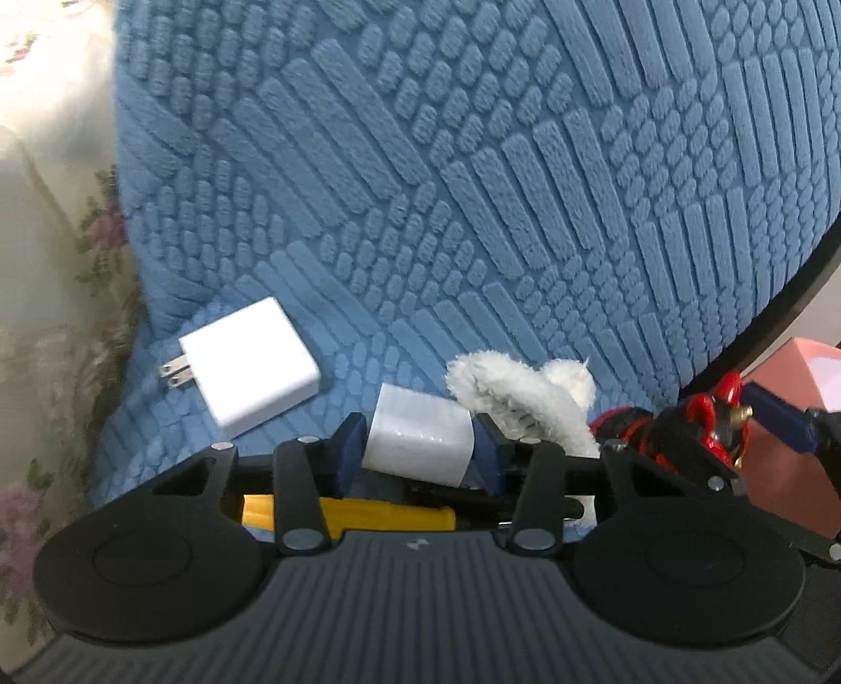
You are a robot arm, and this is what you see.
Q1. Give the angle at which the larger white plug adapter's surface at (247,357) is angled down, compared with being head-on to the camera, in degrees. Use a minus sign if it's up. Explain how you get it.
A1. Normal (right, down, forward): x=0.26, y=-0.45, z=-0.85
Result: -25

